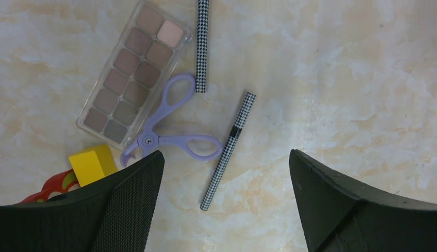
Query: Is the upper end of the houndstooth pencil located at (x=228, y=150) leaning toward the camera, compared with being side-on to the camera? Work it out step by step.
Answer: Ends: upper (x=251, y=93); lower (x=203, y=210)
Axis, lower to upper (right, down, forward): x=0.37, y=-0.91, z=-0.18
Result: yes
